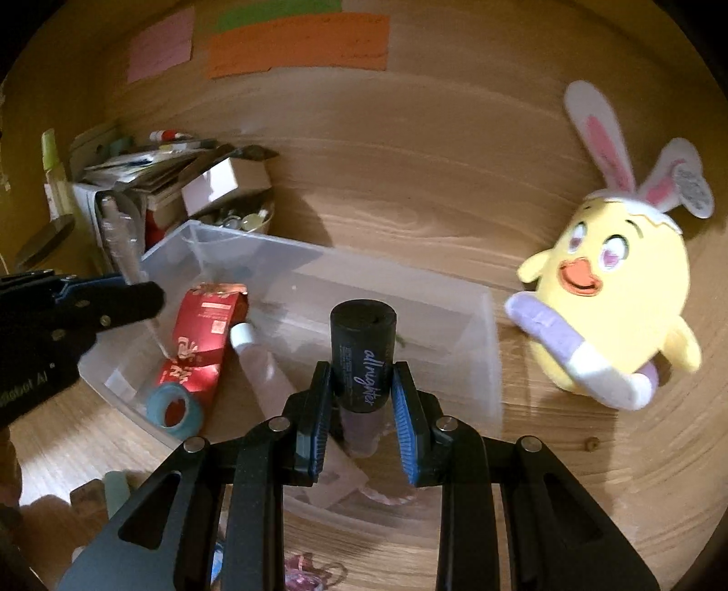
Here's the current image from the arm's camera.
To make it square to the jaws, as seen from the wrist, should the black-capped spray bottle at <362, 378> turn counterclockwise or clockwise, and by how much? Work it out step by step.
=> Ends: lower <360, 456>; upper <363, 299>
Axis, upper to lower (right, down, forward): x=-0.01, y=0.91, z=0.41
Fingers: x=-0.02, y=-0.24, z=0.97
Result: 0 degrees
